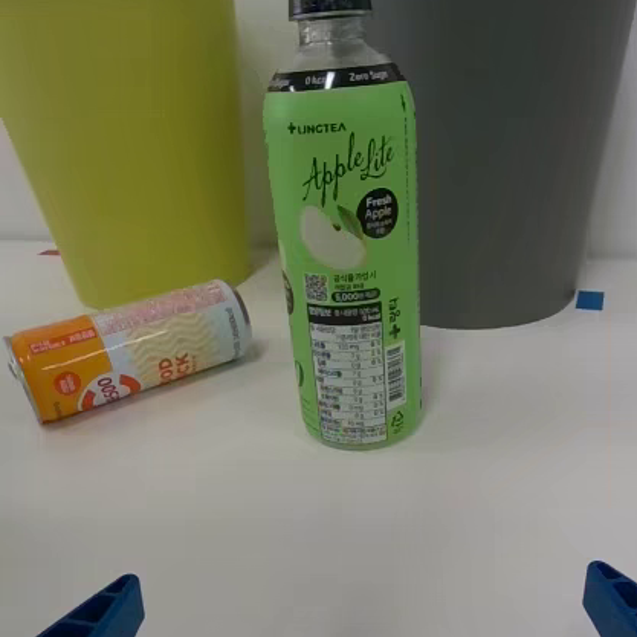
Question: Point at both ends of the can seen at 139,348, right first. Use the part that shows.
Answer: 247,313 and 19,386

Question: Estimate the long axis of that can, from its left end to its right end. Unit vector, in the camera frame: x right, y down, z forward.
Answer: [0.86, -0.29, 0.41]

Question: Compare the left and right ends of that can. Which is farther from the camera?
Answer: the right end

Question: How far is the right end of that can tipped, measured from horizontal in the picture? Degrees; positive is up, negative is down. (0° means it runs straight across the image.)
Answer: 18

